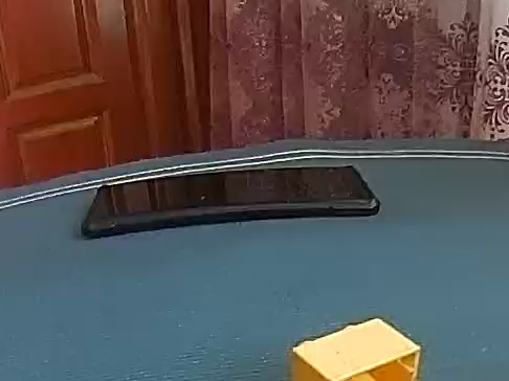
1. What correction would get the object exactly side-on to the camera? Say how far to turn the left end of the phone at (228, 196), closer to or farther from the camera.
turn it farther from the camera by 1°
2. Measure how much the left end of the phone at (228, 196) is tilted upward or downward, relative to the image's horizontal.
down by 5°
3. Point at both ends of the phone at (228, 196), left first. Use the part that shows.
(80, 214) and (378, 190)
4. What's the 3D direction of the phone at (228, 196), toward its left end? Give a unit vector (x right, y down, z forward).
[-1.00, 0.07, -0.06]
